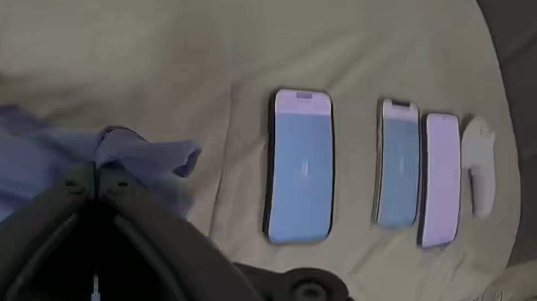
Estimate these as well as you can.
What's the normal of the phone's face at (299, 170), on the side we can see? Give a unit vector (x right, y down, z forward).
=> (0.42, -0.16, -0.89)
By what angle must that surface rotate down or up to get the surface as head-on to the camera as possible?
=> turn it down by 7°
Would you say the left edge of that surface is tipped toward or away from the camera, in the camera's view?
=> toward the camera
